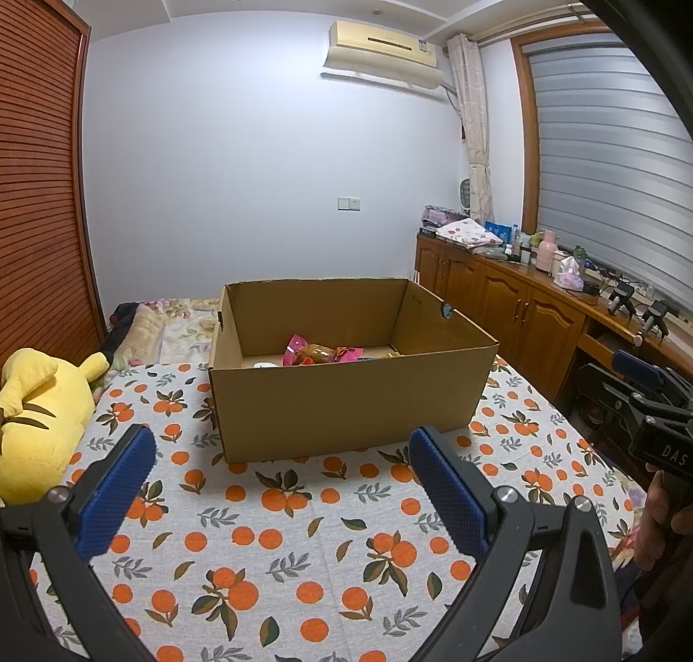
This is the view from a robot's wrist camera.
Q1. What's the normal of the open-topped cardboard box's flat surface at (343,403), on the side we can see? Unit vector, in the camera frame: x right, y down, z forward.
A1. x=0.30, y=0.48, z=-0.83

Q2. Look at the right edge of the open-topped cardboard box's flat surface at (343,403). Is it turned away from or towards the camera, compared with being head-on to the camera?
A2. Away from the camera

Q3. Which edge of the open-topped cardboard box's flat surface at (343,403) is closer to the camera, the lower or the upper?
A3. The upper edge

